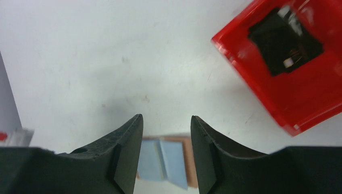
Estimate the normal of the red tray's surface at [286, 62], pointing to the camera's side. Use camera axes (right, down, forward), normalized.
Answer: (-0.40, 0.21, -0.89)
